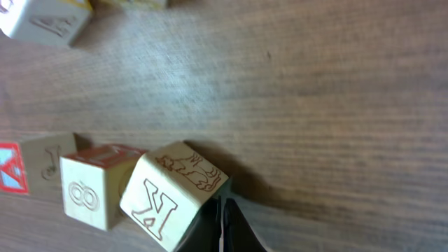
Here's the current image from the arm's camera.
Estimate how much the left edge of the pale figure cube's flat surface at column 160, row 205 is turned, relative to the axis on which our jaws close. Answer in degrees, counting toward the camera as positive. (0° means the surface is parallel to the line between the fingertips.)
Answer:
-21
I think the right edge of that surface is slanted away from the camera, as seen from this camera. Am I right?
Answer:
No.
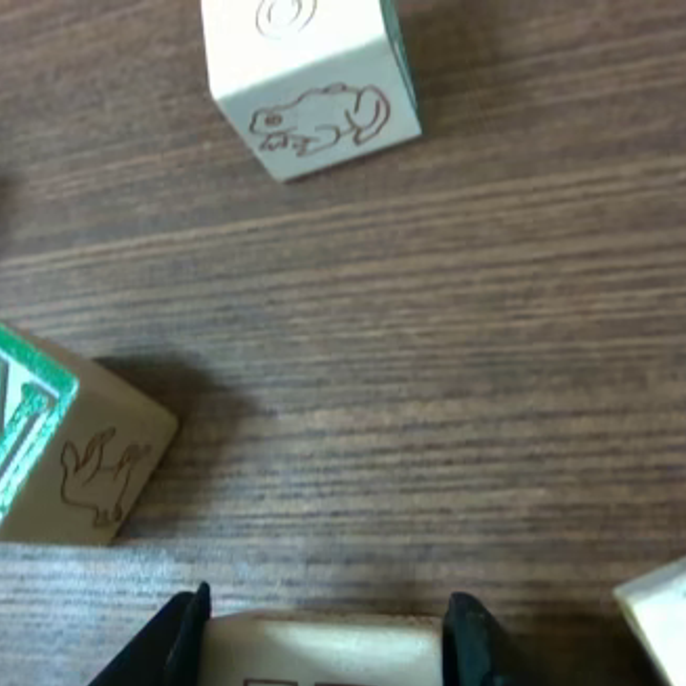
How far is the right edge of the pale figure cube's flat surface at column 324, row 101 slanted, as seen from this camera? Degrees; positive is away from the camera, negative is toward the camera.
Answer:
11
